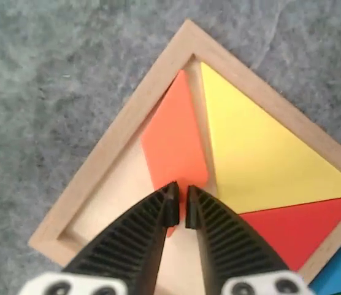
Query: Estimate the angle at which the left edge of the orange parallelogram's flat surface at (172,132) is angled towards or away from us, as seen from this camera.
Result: 7° away from us
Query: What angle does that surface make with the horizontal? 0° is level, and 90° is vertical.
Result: 8°
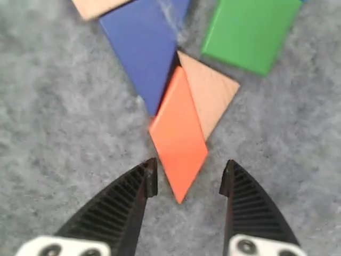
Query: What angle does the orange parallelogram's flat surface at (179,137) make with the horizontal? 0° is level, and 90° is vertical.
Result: 1°
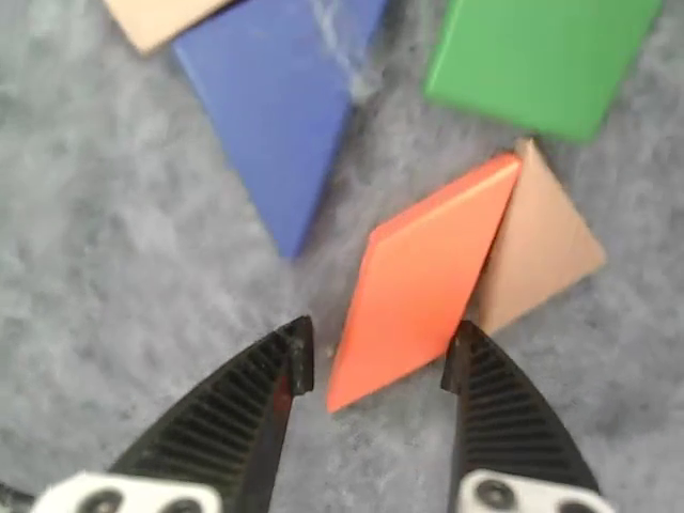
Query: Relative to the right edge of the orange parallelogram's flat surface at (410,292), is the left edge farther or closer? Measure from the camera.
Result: closer
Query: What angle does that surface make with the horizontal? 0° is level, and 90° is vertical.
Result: 2°
